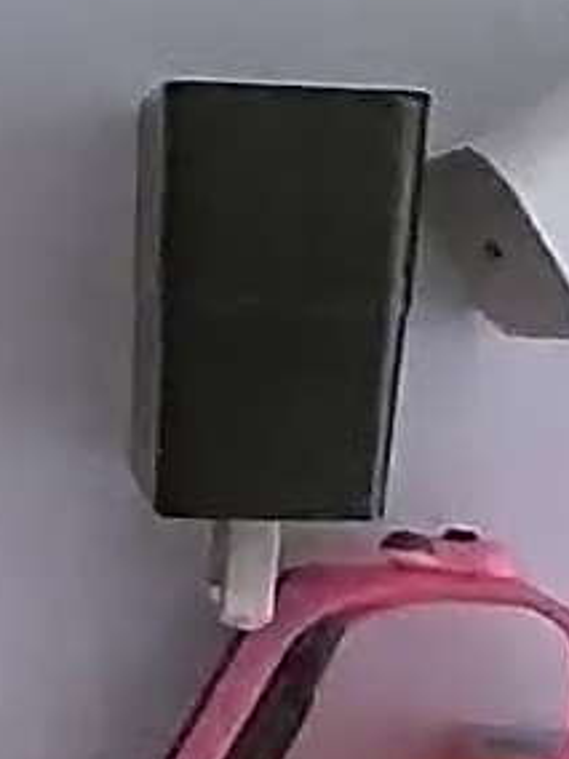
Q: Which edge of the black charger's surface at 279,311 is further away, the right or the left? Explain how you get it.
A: Normal (right, down, forward): x=0.16, y=0.15, z=-0.98
Result: Right.
